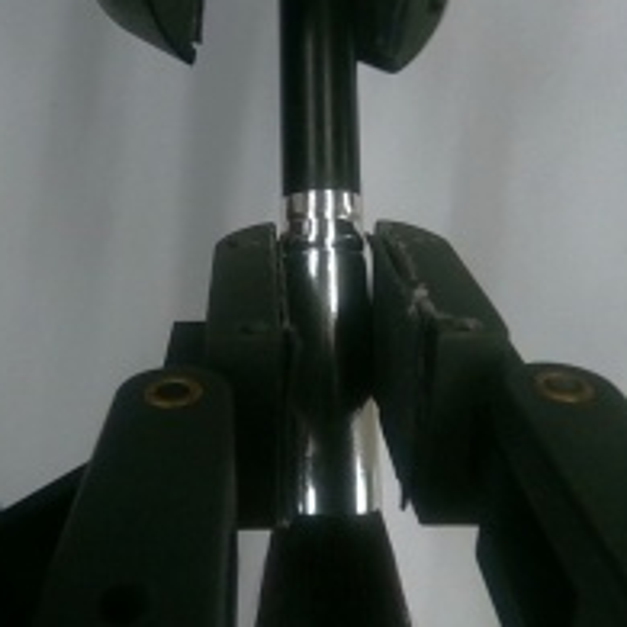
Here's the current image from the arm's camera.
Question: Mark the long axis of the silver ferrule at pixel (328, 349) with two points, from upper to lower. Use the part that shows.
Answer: (320, 190) and (336, 513)

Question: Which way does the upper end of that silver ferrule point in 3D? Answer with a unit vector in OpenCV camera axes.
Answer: x=-0.05, y=-1.00, z=-0.03

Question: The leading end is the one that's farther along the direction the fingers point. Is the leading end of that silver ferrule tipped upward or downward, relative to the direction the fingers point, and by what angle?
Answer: up by 73°

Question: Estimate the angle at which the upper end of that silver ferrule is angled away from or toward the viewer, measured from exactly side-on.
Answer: toward by 5°

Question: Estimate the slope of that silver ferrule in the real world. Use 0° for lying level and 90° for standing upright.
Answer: 7°

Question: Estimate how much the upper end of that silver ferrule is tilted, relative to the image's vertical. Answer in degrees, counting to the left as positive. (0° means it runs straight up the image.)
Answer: 3

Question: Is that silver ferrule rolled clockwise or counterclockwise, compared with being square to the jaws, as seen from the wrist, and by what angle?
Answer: CCW by 3°

